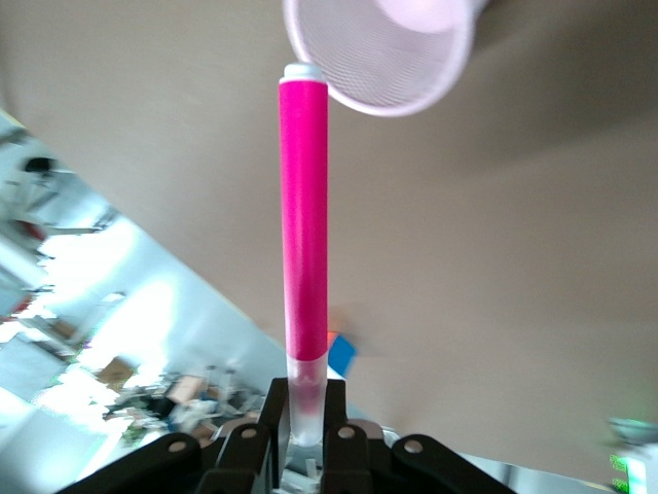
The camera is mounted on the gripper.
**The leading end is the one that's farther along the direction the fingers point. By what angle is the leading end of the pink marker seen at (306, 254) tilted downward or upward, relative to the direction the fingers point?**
Downward by 70 degrees.

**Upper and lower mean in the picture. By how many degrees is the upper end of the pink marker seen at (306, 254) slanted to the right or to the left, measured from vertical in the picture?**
To the left by 1 degree.

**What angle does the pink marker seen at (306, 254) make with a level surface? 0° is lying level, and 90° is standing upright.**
26 degrees.

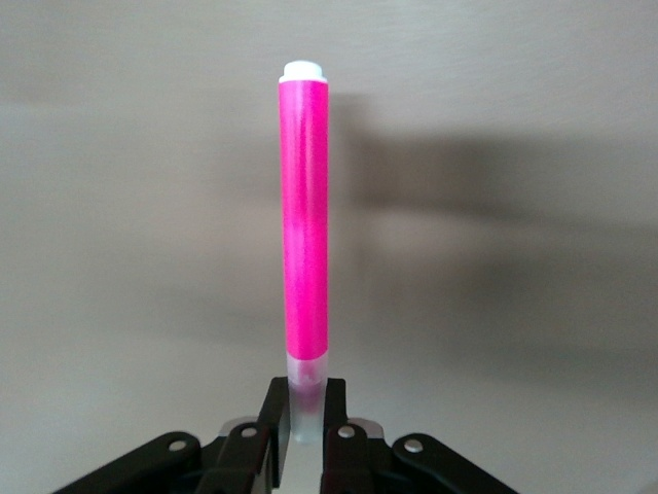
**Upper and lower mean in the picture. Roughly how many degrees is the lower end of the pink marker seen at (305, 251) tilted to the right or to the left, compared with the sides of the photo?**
To the right by 1 degree.

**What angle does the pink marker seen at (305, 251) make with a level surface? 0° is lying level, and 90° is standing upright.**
4 degrees.

